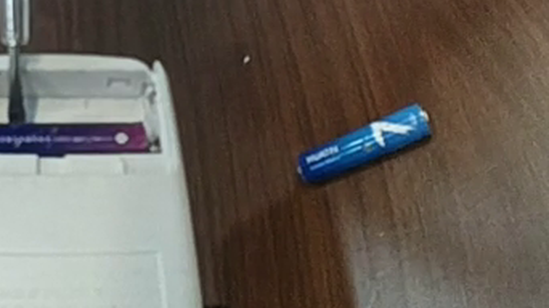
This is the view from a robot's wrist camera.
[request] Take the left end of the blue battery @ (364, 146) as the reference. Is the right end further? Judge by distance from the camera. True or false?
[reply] false
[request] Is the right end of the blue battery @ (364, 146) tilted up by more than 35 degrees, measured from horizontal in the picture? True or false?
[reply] false
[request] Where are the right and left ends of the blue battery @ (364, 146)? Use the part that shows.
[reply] (428, 118) and (299, 172)
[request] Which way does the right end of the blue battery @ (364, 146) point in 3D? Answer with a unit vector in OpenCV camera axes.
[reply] (0.89, -0.34, -0.31)
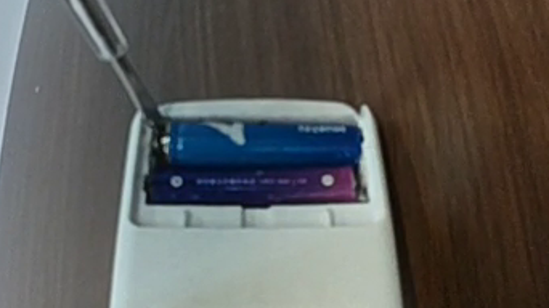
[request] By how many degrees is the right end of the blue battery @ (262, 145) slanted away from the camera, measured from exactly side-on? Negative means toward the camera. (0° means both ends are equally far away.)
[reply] 6
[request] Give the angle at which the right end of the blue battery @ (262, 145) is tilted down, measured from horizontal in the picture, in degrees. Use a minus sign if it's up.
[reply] 0
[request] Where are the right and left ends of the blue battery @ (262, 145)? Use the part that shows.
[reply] (361, 144) and (162, 144)
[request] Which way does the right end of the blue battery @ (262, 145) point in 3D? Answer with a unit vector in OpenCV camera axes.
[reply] (0.99, 0.00, 0.12)
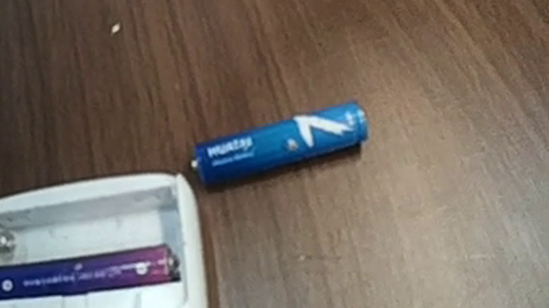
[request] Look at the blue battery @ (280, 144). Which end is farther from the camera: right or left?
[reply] right
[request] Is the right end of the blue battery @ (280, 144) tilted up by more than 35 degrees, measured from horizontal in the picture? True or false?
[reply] false
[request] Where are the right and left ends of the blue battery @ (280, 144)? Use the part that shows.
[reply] (366, 118) and (194, 170)
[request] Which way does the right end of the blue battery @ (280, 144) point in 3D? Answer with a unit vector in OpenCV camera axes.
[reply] (0.95, -0.28, 0.13)
